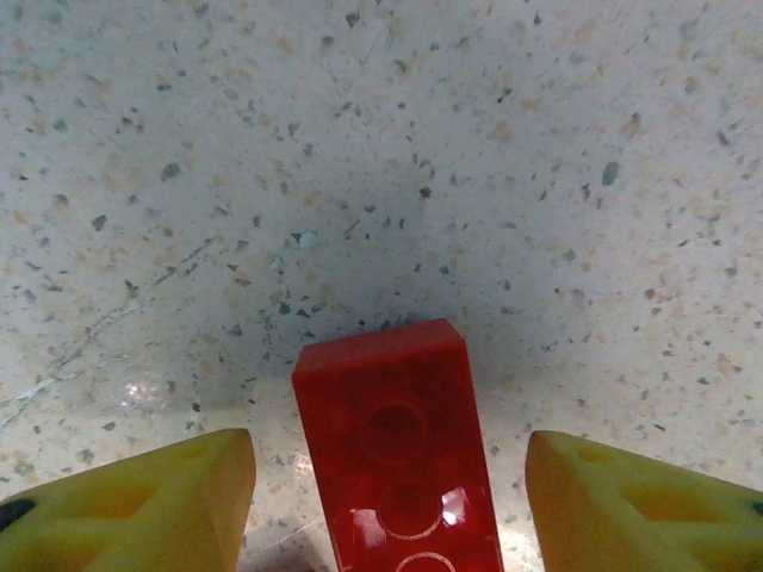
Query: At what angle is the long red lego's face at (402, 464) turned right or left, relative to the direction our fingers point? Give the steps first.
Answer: Normal (right, down, forward): [0.05, 0.14, -0.99]
Fingers: [0.02, -0.46, 0.89]
Result: Right by 4 degrees.
